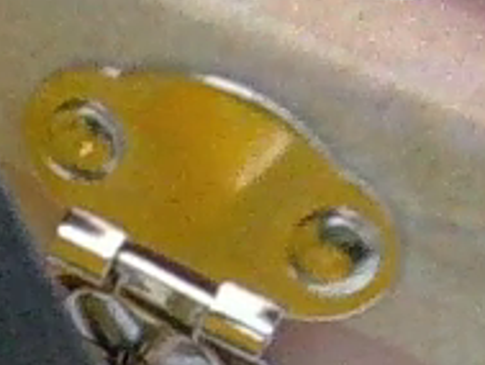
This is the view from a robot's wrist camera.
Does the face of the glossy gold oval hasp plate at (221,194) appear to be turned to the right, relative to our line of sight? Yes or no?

No

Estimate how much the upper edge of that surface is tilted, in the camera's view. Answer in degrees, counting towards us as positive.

34

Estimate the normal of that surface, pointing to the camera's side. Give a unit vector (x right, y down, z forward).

[-0.34, 0.52, -0.79]

